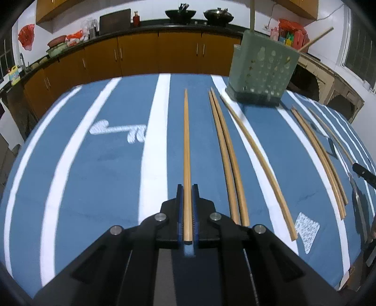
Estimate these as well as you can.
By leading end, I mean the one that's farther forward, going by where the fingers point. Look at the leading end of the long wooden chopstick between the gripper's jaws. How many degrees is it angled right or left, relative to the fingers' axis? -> 1° left
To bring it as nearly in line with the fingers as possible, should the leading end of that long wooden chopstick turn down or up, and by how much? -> Turn it 30° down
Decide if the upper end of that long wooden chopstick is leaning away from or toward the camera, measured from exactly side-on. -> Away from the camera
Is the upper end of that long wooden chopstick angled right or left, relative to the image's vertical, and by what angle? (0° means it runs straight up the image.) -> 1° left
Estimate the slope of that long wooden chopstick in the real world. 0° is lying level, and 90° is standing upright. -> 6°
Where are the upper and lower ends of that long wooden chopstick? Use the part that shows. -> (185, 88) and (189, 243)
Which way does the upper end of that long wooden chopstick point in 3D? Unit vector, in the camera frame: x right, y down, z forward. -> x=-0.02, y=-0.71, z=0.71
